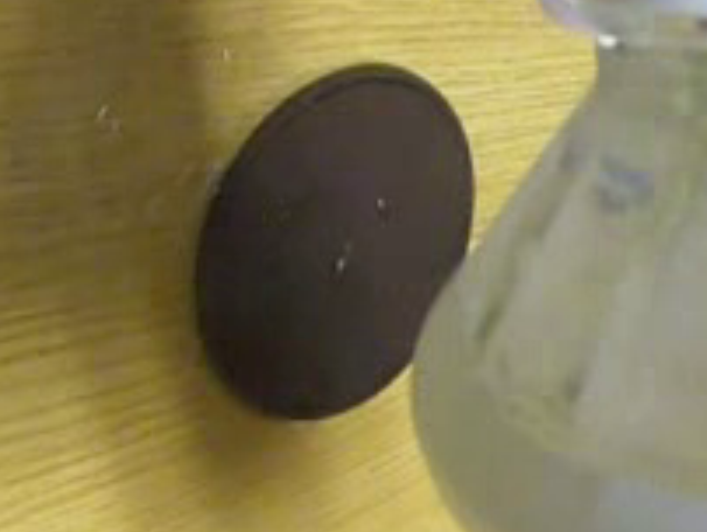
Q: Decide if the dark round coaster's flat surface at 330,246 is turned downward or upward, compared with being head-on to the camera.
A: Down.
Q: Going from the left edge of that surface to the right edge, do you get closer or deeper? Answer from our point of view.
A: Deeper.
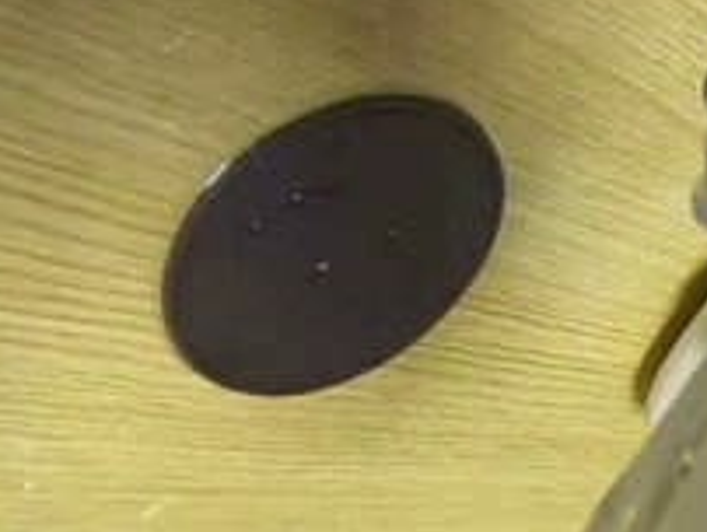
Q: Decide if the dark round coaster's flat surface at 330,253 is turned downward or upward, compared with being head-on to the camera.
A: Down.
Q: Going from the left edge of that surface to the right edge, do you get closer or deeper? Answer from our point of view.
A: Deeper.
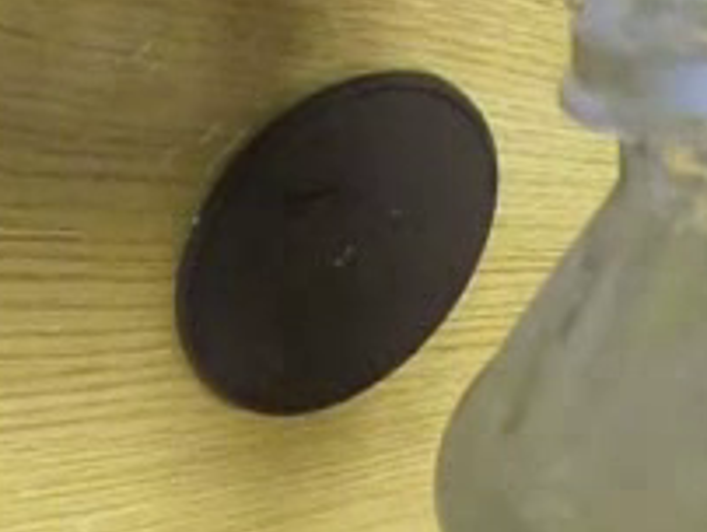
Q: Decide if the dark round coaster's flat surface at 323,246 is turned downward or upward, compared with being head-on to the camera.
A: Down.
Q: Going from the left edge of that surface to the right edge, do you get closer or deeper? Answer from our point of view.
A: Deeper.
